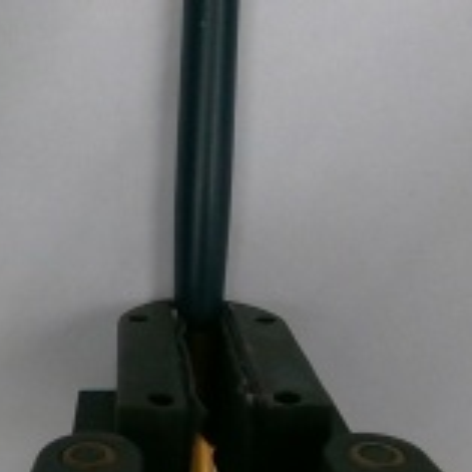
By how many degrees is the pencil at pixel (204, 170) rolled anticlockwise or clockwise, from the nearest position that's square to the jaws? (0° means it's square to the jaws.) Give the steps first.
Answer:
Ends: lower (196, 320); upper (212, 0)
Axis, upper to lower (right, down, forward): x=-0.06, y=0.98, z=0.18
Fingers: x=-0.12, y=-0.12, z=0.99
Result: clockwise by 1°
